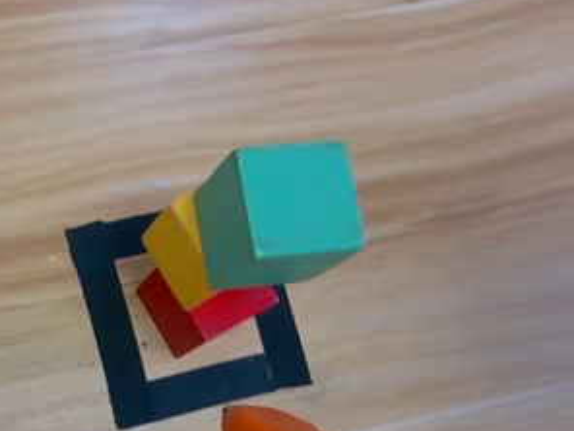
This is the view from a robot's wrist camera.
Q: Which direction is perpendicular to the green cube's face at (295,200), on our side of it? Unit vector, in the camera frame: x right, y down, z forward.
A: (0.43, -0.33, -0.84)
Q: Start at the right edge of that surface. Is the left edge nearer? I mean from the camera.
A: yes
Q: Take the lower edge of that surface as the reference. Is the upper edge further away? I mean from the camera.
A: yes
